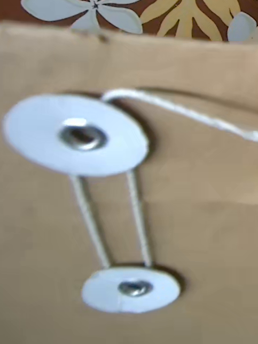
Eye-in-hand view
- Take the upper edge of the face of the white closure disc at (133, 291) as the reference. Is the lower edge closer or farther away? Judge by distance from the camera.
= farther away
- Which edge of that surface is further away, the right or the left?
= left
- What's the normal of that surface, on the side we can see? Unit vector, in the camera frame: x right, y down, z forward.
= [-0.44, 0.75, -0.49]
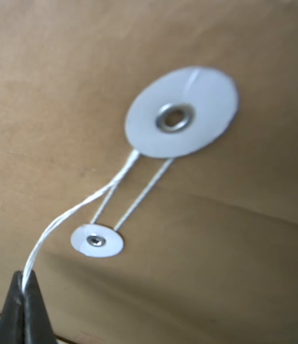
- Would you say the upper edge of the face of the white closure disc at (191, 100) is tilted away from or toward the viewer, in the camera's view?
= toward
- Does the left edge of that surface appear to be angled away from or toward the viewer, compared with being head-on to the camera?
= toward
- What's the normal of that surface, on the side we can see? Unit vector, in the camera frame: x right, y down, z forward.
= [0.15, 0.55, -0.82]
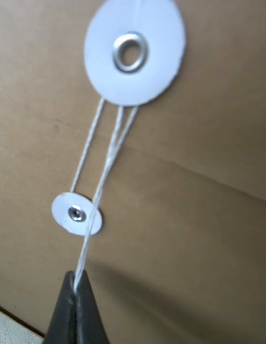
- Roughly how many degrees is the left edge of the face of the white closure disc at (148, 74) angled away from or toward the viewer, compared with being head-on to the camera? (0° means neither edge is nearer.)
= 10° away
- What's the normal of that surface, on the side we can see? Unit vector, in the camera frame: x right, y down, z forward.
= [-0.24, 0.44, -0.86]
